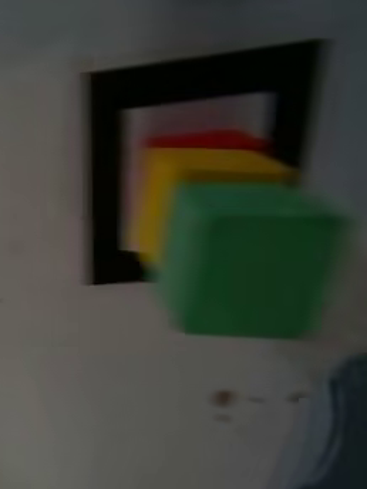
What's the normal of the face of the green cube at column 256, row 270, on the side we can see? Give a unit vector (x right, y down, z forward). [0.22, 0.33, -0.92]
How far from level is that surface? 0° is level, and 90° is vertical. 2°
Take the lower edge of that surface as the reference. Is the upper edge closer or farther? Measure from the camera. closer
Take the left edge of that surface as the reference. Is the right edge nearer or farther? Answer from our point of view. farther
